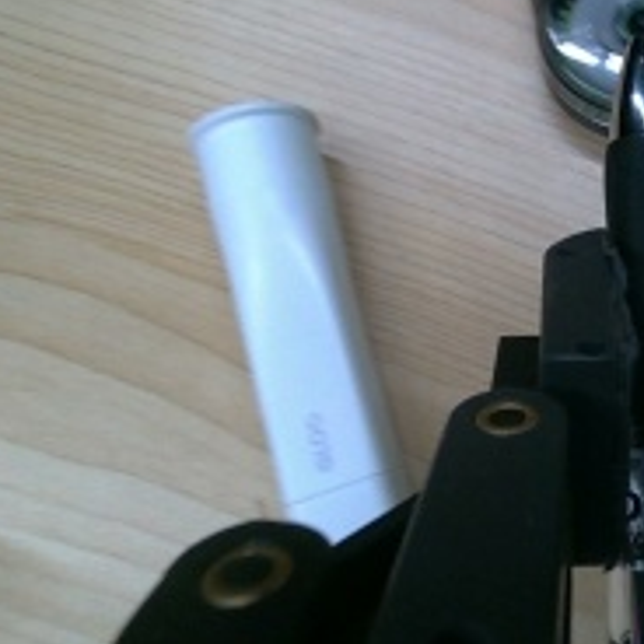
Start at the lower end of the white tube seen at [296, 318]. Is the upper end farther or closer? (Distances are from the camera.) Farther.
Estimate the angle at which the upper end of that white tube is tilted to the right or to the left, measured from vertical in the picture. Left by 14°.
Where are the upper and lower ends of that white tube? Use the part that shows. [245, 104] and [350, 534]
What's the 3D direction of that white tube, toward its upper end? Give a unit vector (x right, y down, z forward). x=-0.24, y=-0.95, z=0.21
